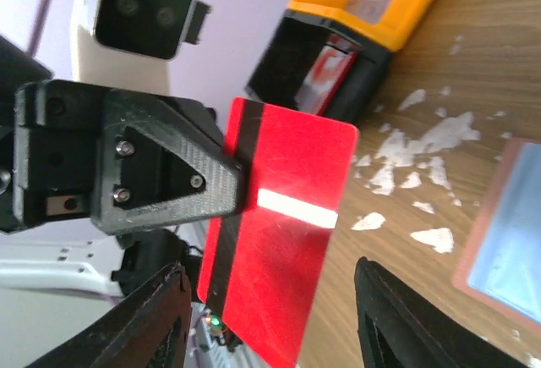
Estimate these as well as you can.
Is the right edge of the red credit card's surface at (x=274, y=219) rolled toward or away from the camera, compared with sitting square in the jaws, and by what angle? 38° toward.
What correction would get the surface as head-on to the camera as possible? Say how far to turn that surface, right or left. Turn it 39° right.
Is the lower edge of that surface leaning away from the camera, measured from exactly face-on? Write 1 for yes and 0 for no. 1
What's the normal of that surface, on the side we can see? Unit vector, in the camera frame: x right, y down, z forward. [-0.62, 0.10, -0.78]
